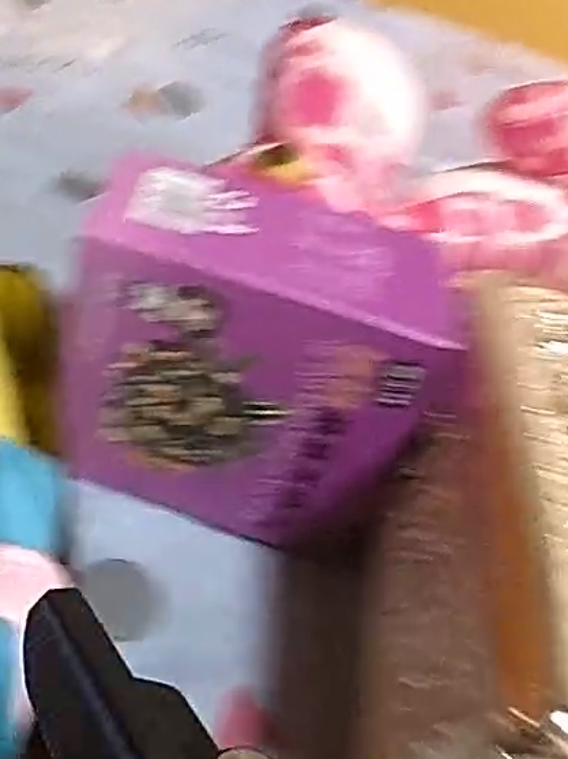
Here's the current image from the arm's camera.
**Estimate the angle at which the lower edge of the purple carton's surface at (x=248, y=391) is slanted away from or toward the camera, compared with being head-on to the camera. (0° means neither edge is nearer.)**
39° away

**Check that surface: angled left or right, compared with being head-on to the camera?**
left

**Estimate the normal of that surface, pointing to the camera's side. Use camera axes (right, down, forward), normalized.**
[-0.09, 0.61, -0.79]

